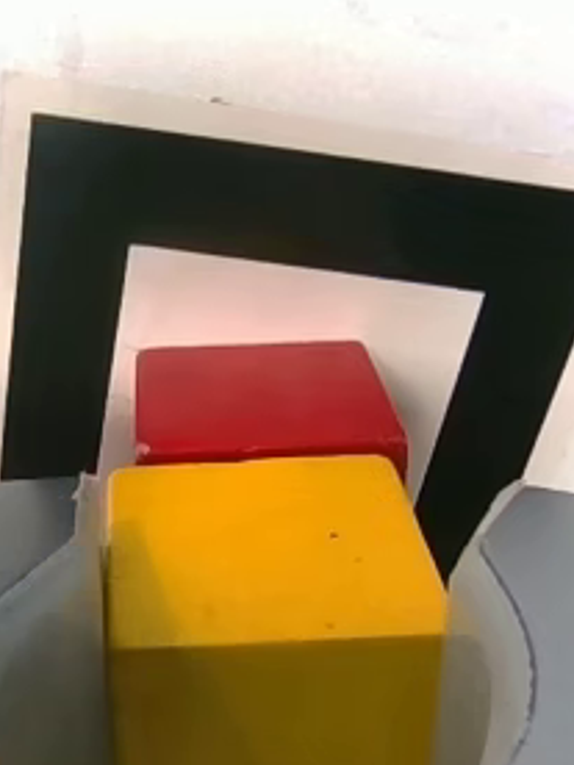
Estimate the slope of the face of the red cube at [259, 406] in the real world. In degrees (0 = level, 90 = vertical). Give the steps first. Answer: Normal (right, down, forward): (0.01, -0.91, -0.42)
Up: (0.13, 0.39, -0.91)
Result: 88°
